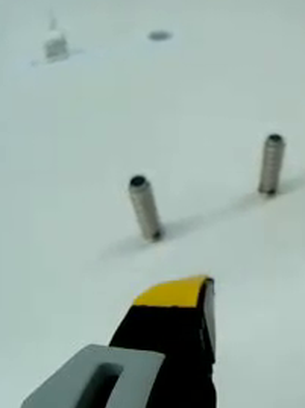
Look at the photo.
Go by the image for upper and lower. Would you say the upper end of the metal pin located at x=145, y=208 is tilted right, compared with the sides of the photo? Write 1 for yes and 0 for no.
0
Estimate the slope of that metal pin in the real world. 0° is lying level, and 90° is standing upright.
89 degrees
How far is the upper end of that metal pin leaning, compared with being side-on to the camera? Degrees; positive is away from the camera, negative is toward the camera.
-51
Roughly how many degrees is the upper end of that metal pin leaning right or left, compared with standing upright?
1 degree right
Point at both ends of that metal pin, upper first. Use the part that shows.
x=136, y=176 and x=155, y=241
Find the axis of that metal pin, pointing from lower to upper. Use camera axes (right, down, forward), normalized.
[-0.15, -0.62, -0.77]
